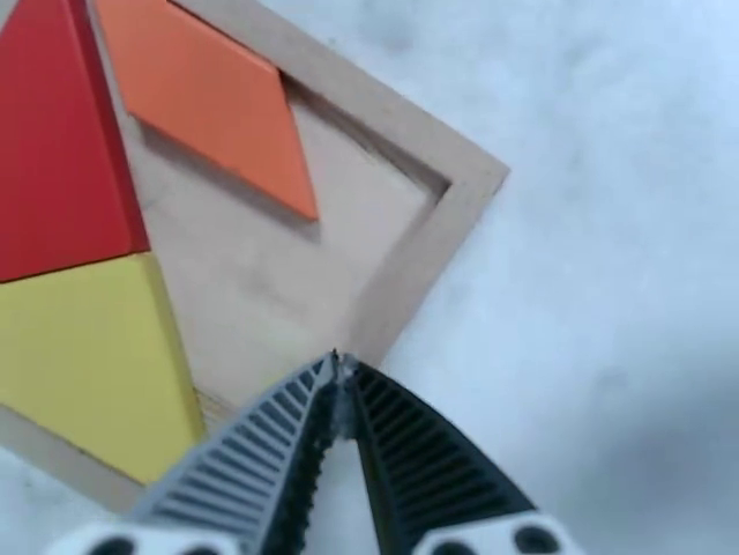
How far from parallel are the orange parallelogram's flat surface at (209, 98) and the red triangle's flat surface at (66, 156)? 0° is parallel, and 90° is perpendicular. 1°
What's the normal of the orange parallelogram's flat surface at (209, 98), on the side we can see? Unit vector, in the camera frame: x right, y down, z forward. (-0.01, 0.21, -0.98)
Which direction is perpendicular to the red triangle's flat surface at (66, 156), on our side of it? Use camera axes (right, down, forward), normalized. (-0.01, 0.20, -0.98)
